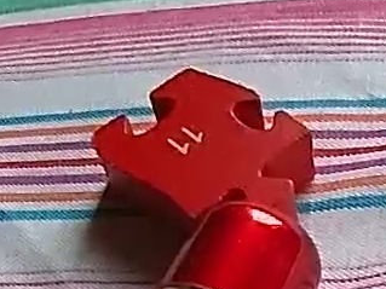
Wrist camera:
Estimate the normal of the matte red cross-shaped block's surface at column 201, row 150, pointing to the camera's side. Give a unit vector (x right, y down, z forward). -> [-0.20, -0.65, -0.73]
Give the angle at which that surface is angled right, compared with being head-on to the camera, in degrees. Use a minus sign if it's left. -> -14
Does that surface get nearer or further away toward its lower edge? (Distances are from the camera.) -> Nearer
